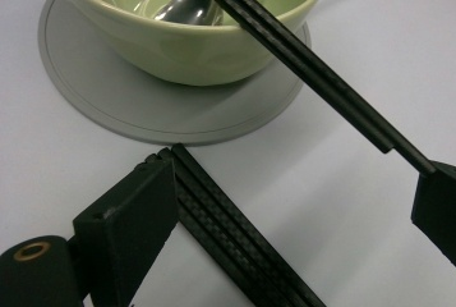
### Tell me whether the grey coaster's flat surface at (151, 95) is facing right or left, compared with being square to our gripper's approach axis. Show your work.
Normal (right, down, forward): x=0.05, y=-0.38, z=-0.92
Fingers: x=0.15, y=-0.32, z=0.94
Result: right

